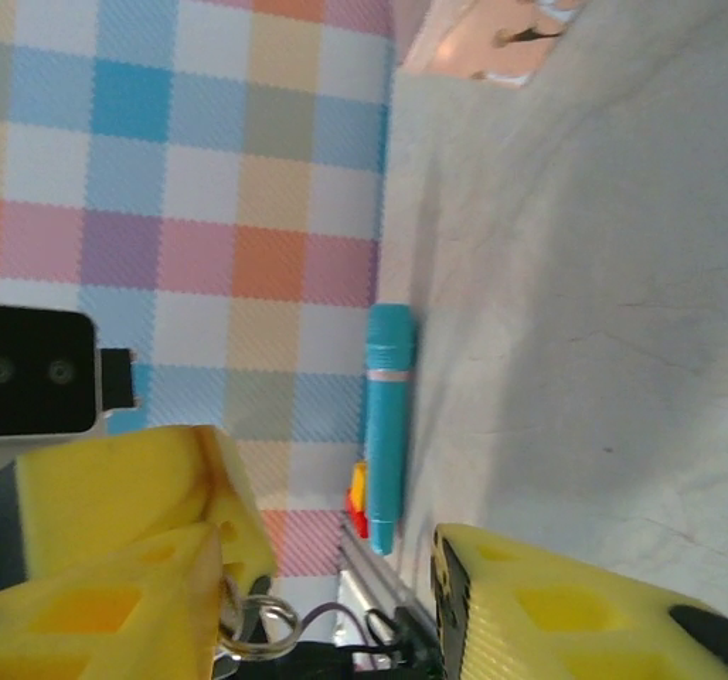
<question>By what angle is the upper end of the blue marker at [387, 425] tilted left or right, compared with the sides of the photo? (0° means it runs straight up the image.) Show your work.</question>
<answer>Ends: upper [393, 304]; lower [380, 554]
Result: 3 deg right</answer>
